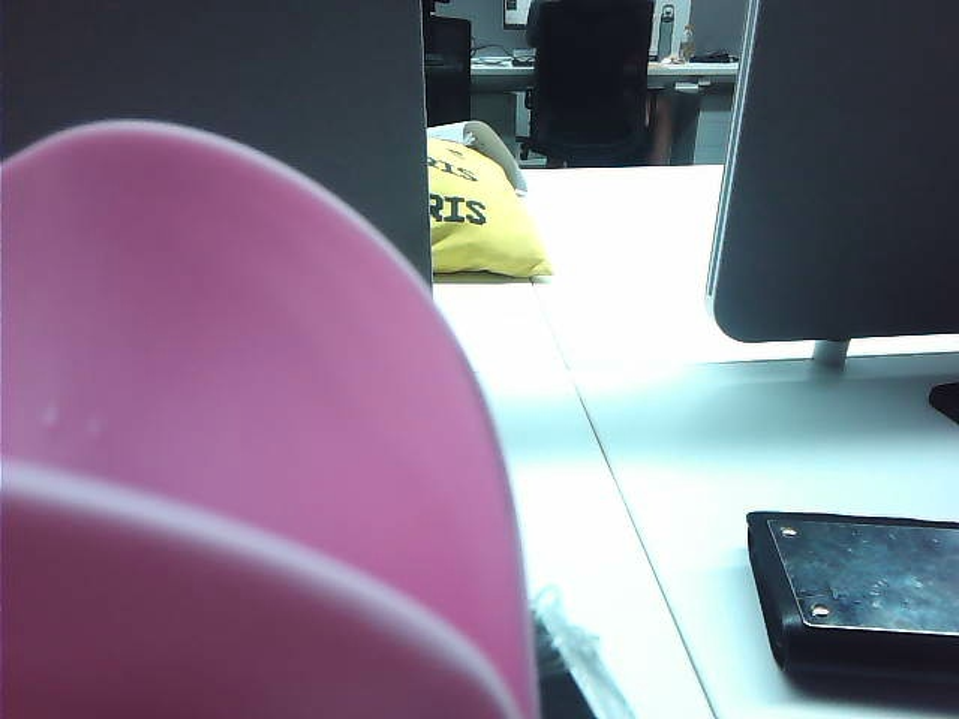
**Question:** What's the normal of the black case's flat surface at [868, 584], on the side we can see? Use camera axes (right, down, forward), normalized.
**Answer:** [-0.05, -0.88, -0.47]

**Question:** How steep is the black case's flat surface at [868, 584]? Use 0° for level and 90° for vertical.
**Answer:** 2 degrees.

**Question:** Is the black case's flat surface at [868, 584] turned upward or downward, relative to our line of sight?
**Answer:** Up.

